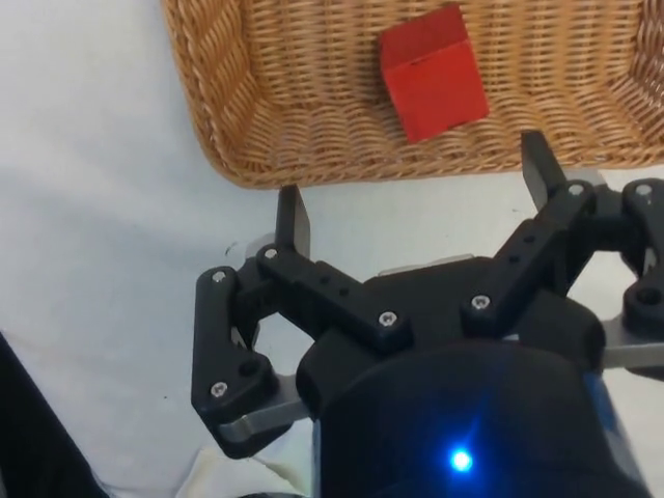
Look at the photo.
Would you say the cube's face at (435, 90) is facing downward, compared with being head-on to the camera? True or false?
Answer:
True
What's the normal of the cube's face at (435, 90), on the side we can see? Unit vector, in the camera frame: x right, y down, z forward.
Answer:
(-0.01, 0.65, -0.76)
